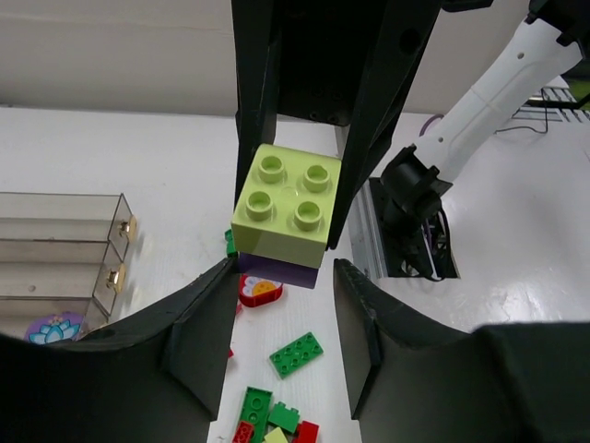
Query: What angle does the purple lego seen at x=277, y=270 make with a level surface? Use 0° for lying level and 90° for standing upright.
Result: 5 degrees
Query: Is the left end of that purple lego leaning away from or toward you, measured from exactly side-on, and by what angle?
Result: 3 degrees toward
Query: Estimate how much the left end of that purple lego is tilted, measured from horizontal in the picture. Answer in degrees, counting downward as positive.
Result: -12
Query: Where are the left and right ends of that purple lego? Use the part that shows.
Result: x=237, y=262 and x=316, y=278
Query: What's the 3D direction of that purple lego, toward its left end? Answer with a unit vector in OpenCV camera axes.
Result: x=-0.97, y=-0.21, z=-0.07
